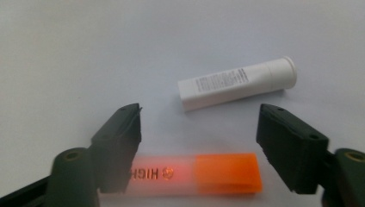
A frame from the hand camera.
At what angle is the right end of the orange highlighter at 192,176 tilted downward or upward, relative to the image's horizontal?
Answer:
3° upward
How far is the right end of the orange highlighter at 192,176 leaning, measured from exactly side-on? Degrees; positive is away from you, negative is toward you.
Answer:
-5
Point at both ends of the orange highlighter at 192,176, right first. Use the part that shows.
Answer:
259,172 and 125,179
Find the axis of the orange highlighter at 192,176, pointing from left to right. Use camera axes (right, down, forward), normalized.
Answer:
(0.99, -0.09, -0.10)
